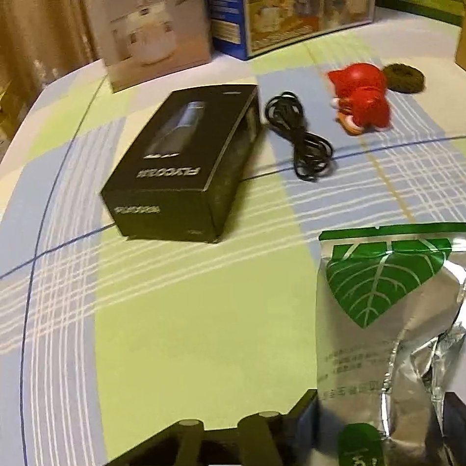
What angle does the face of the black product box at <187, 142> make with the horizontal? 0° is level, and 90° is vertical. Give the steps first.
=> Normal (right, down, forward): x=-0.19, y=-0.63, z=-0.75
Up: x=-0.23, y=-0.64, z=-0.73
Result: 3 degrees
